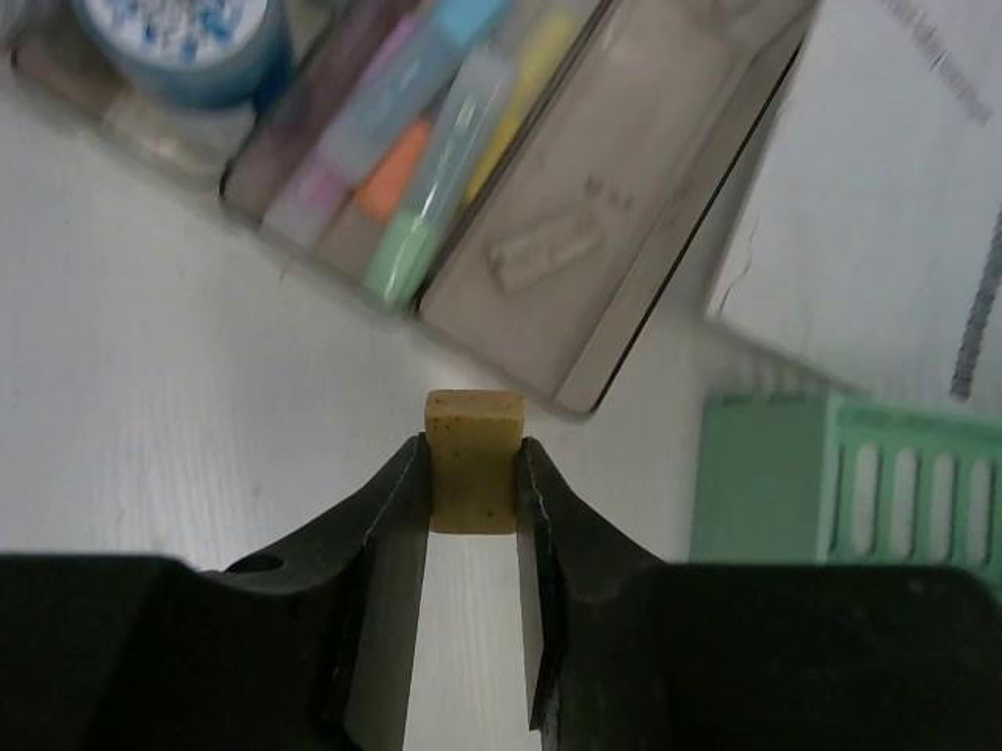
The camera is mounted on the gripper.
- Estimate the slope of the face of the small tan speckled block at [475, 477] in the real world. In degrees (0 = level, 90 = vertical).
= 28°
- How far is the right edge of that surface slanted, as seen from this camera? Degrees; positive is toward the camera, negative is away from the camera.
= 0
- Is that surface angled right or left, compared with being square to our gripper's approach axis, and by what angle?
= Right by 3°
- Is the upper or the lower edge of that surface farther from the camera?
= Lower
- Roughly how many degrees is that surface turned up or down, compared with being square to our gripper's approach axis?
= Up by 28°
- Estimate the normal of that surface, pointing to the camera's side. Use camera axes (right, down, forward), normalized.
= [0.04, 0.37, -0.93]
